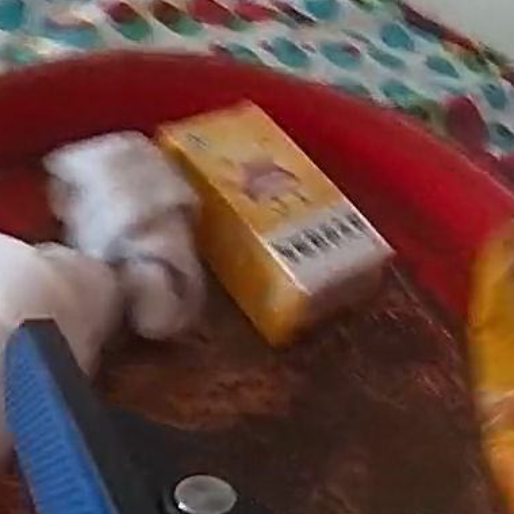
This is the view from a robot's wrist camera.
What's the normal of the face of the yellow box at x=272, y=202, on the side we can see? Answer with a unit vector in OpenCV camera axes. x=0.35, y=-0.65, z=-0.68
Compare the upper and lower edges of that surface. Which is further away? upper
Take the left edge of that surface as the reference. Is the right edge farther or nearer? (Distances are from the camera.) farther
